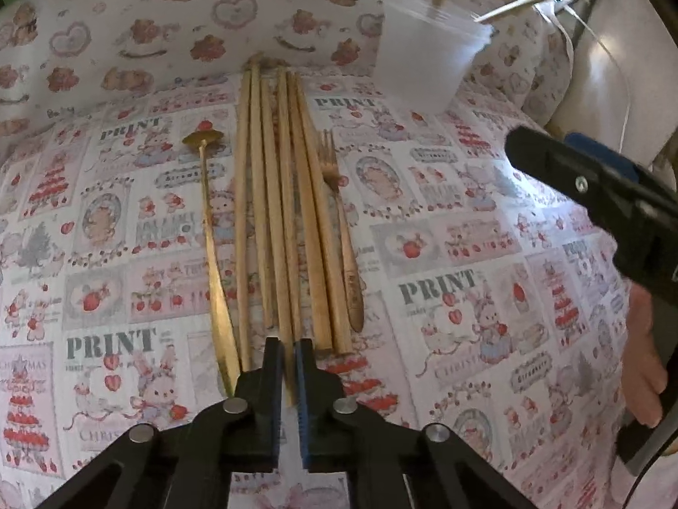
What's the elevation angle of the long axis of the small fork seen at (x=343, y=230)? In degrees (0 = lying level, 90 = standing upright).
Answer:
0 degrees.
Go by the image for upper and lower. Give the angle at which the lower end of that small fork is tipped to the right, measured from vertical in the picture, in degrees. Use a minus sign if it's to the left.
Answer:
11
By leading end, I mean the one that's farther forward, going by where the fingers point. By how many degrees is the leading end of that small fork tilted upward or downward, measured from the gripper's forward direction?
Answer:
Up by 49 degrees.
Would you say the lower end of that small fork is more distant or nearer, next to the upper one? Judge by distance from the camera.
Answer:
Nearer.
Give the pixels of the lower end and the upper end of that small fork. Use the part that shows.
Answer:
(x=359, y=332) and (x=322, y=130)
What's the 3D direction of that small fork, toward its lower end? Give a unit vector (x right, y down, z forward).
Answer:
x=0.14, y=0.88, z=-0.46
